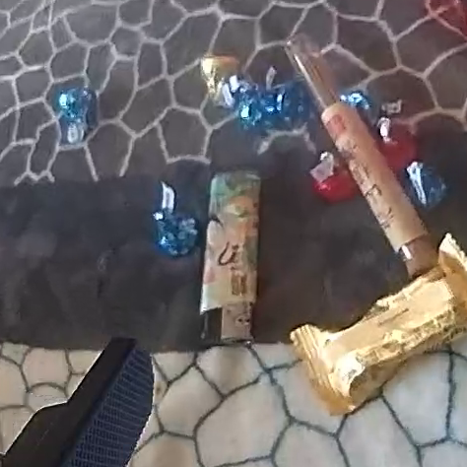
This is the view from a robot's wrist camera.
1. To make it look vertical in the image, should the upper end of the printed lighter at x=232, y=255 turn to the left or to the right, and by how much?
turn it 3° left
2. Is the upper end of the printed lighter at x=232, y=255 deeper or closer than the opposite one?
deeper
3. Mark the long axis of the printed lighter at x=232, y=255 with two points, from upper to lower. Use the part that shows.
x=237, y=170 and x=227, y=340
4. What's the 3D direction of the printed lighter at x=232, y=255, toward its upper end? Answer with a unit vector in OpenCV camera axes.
[0.06, -0.92, 0.39]
